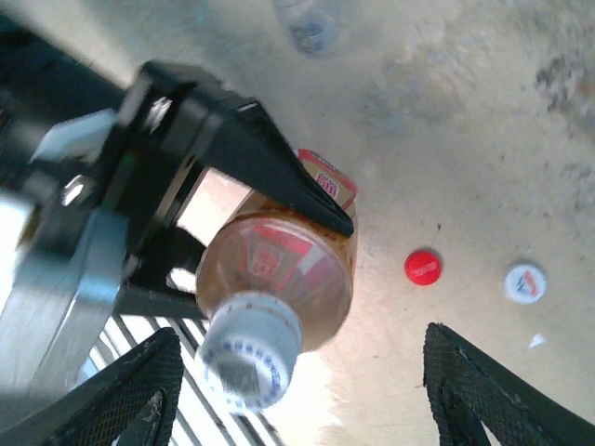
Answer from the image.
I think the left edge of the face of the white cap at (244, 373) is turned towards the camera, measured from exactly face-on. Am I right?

Nope

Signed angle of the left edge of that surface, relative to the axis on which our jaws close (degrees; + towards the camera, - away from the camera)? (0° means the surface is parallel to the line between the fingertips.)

-7

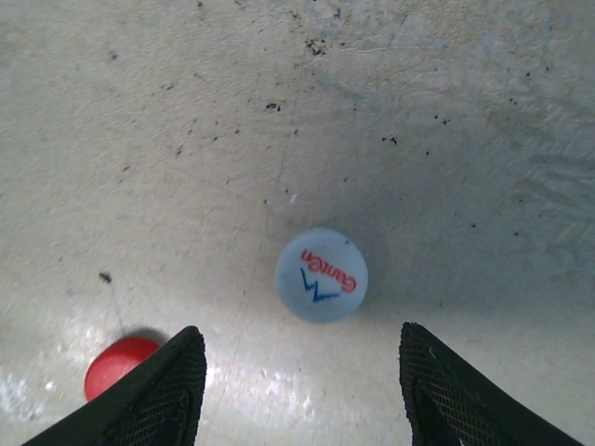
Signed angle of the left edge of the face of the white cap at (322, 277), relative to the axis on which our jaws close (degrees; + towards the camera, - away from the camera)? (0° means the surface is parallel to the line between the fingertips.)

-2

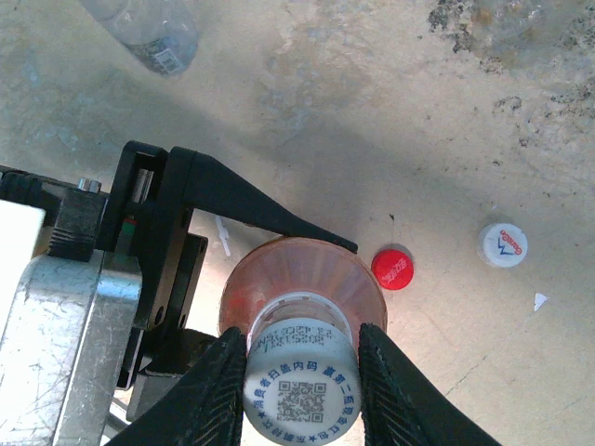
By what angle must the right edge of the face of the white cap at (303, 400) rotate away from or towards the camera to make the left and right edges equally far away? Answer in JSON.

{"turn": "towards", "degrees": 6}

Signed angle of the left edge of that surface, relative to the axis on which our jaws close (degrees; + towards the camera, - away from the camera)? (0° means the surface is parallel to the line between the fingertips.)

5

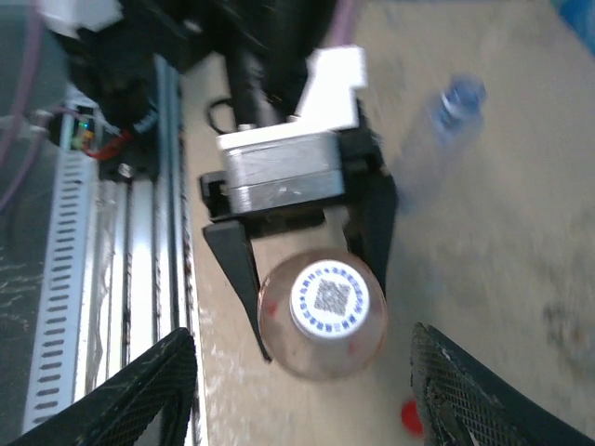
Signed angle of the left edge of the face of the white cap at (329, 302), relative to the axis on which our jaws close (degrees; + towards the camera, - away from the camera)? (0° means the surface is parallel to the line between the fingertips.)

2

